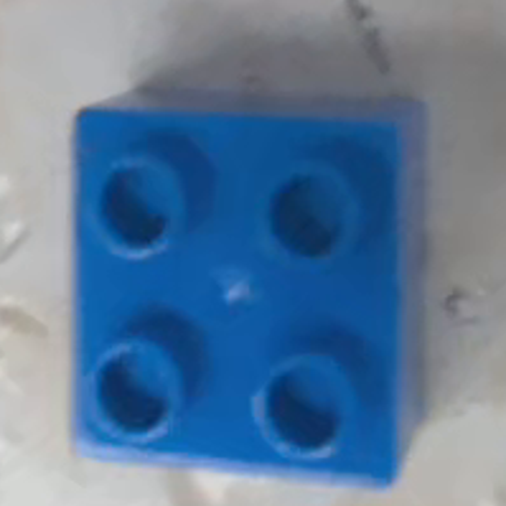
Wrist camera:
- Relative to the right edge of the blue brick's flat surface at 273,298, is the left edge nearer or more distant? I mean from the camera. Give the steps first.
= Normal (right, down, forward): [-0.26, 0.22, -0.94]
Result: More distant.
